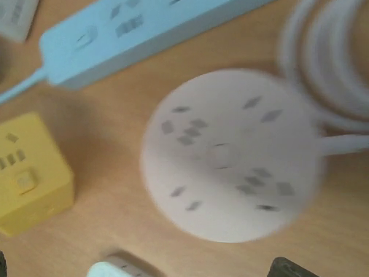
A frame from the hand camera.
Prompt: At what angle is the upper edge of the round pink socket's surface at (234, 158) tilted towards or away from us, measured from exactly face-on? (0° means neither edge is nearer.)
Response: 2° away

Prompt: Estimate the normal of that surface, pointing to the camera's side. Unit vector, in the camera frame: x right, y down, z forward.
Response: x=-0.24, y=-0.10, z=-0.97

